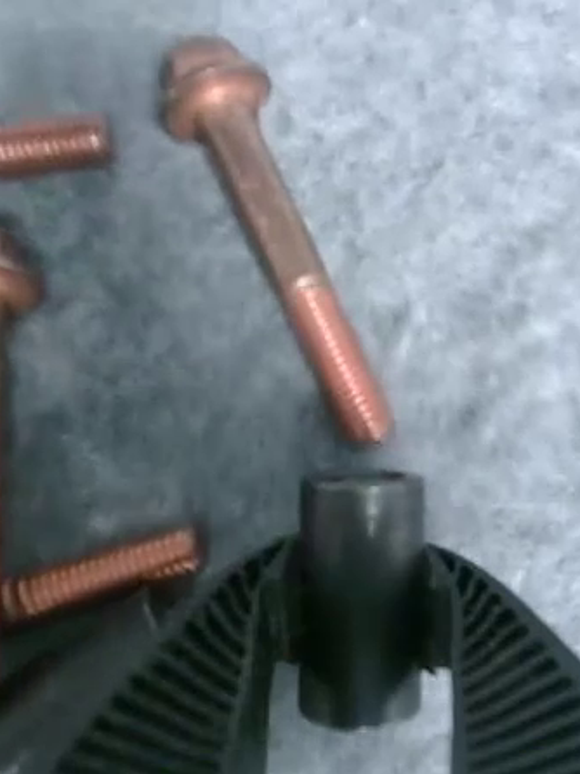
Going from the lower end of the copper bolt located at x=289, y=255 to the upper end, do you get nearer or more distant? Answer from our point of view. more distant
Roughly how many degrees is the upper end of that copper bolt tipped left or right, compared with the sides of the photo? 25 deg left
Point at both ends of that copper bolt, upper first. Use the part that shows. x=187, y=40 and x=377, y=442
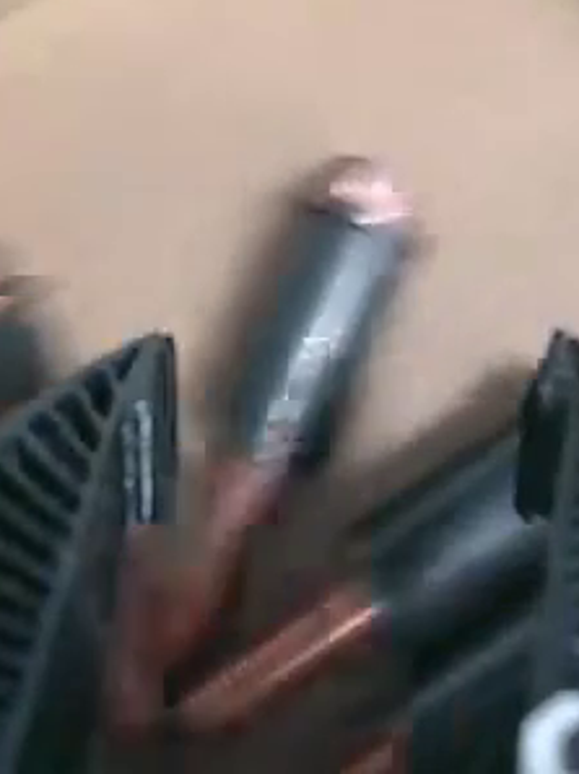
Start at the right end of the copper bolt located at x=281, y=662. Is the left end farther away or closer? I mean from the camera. farther away
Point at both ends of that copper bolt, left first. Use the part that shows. x=184, y=728 and x=374, y=600
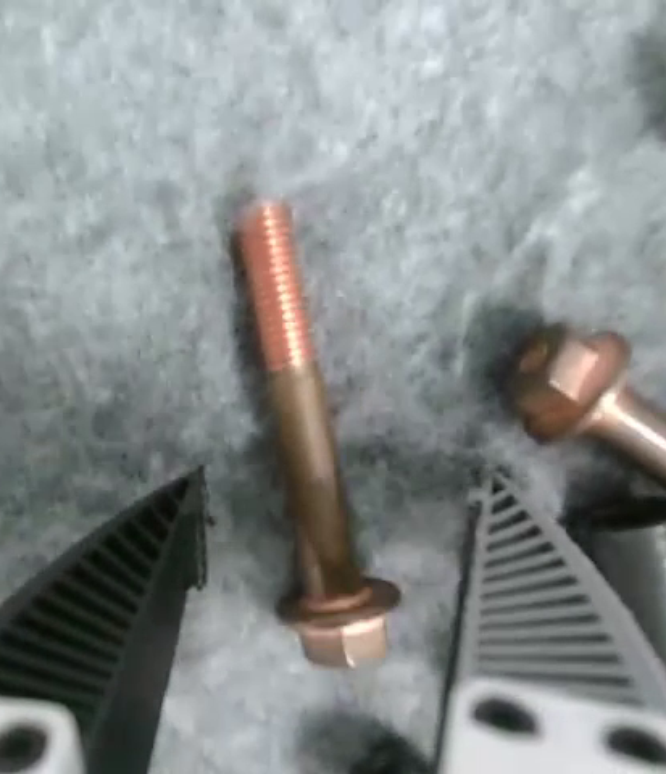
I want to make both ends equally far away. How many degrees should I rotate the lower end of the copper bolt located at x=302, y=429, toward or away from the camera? turn it 6 deg toward the camera
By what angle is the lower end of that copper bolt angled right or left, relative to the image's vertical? 11 deg right
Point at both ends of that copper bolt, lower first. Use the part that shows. x=347, y=667 and x=259, y=202
